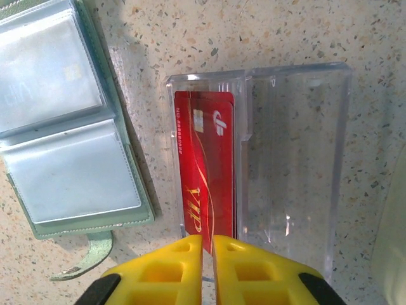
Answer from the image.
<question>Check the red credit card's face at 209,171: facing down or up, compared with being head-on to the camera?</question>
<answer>Down.</answer>
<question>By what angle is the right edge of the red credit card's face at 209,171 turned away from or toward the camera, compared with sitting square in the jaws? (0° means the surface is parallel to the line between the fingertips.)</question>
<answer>52° toward the camera.</answer>
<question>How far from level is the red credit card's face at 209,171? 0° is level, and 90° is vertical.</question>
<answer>44°.</answer>
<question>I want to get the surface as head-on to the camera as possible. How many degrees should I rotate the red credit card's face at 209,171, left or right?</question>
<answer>Turn it 54° right.</answer>
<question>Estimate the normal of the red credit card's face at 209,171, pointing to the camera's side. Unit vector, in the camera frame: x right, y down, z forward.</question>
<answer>[-0.80, 0.21, -0.57]</answer>
